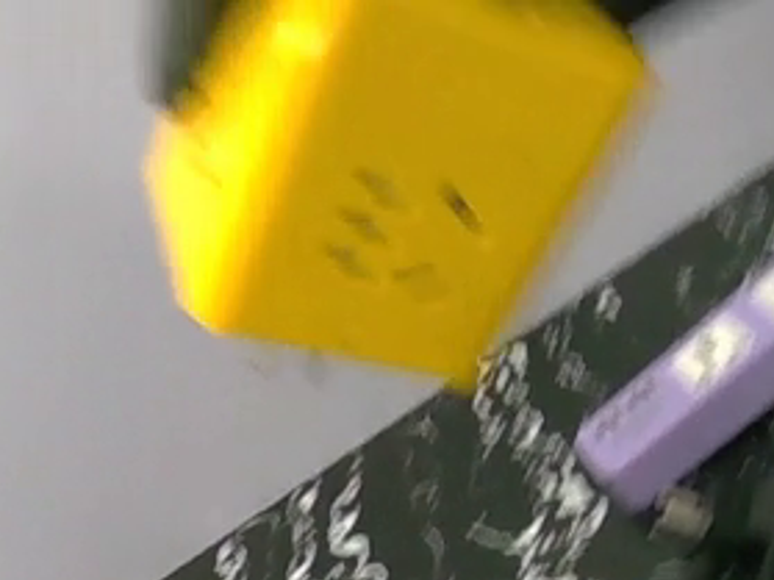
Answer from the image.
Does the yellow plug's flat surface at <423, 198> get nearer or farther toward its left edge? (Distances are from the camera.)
nearer
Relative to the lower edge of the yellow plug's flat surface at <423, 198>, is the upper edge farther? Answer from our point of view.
no
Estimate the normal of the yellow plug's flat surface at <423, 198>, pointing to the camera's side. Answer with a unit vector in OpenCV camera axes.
x=0.24, y=0.50, z=-0.83
